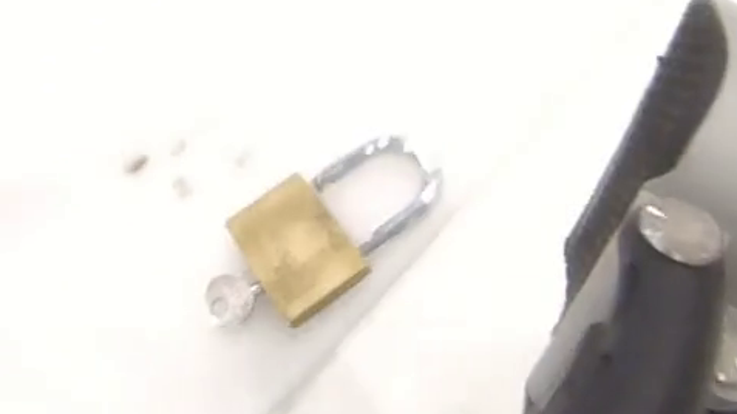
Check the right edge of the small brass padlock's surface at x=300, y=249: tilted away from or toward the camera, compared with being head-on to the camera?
toward
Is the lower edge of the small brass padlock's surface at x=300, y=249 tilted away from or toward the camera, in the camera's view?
toward
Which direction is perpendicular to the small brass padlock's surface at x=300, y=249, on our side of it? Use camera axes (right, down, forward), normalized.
x=-0.15, y=-0.38, z=-0.91
